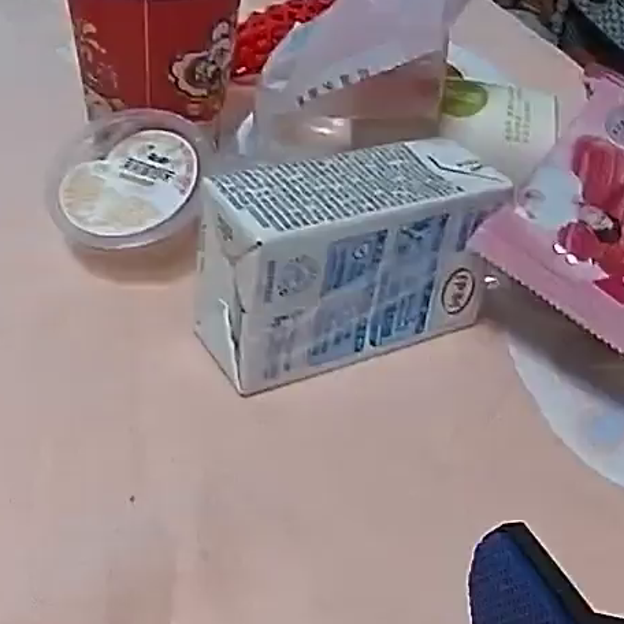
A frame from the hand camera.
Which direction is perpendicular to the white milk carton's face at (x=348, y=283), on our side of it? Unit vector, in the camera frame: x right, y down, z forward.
(0.52, 0.57, -0.63)

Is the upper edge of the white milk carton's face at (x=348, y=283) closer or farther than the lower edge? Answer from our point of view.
closer

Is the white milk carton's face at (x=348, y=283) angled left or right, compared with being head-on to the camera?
right

